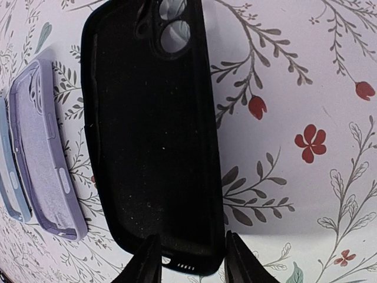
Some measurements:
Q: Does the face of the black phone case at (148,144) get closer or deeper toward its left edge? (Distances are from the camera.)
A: deeper
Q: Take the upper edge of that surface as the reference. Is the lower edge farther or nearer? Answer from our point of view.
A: farther
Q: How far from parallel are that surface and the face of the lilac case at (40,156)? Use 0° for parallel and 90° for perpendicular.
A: 3°
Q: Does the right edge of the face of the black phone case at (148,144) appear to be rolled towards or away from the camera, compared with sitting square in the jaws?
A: towards
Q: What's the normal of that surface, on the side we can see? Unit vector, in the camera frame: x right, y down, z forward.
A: x=-0.35, y=0.16, z=-0.92
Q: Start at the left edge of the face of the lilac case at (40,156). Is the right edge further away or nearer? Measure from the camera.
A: nearer
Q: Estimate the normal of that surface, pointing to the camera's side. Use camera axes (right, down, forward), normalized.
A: x=-0.31, y=0.16, z=-0.94
